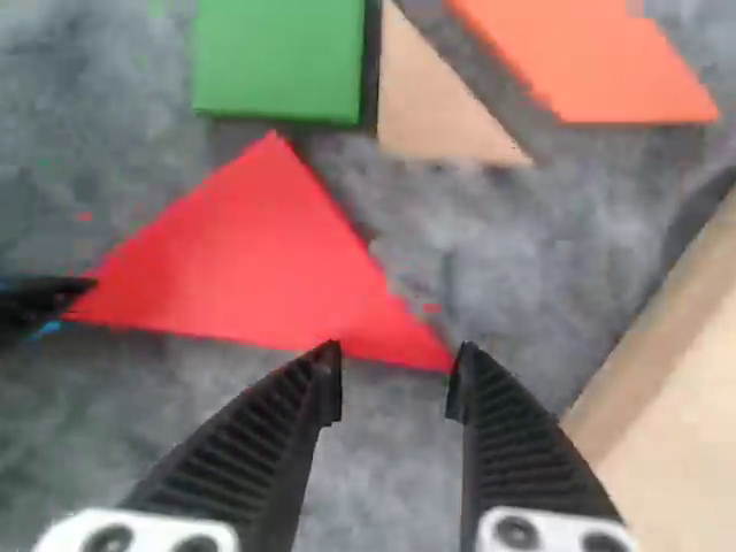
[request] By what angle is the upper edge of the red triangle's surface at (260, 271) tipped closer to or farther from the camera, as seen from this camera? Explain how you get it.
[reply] Normal (right, down, forward): (0.02, 0.21, -0.98)
Result: 12 degrees closer to the camera
